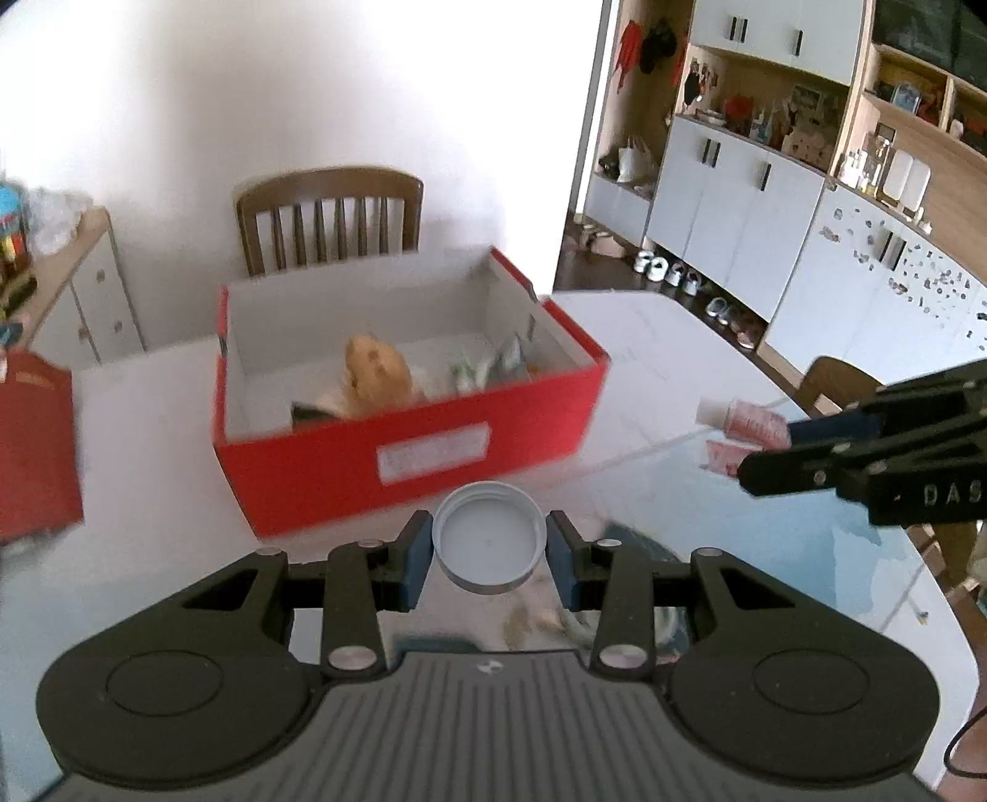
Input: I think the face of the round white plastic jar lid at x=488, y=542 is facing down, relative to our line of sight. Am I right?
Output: No.
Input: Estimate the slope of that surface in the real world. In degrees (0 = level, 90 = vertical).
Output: 8°.
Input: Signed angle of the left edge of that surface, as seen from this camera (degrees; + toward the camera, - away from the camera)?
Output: 1
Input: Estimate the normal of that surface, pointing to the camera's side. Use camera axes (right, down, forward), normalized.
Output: [0.02, -0.68, -0.73]
